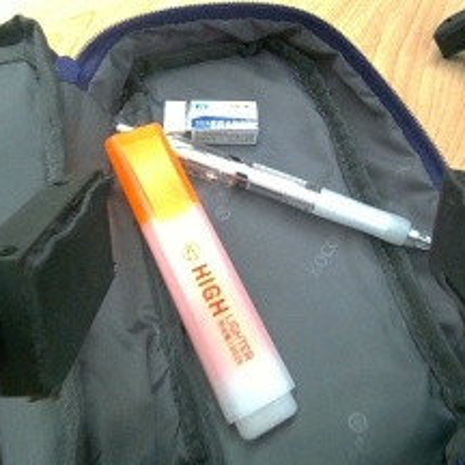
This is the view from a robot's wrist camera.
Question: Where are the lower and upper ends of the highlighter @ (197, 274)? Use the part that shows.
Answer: (270, 429) and (129, 128)

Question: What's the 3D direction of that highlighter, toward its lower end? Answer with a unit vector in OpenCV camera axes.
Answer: (0.44, 0.85, -0.28)

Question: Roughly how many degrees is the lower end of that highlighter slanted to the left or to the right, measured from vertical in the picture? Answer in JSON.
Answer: {"direction": "right", "degrees": 25}

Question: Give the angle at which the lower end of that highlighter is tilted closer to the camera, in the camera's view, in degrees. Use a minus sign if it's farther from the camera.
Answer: 15

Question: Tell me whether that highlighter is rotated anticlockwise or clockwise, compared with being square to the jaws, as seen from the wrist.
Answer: anticlockwise

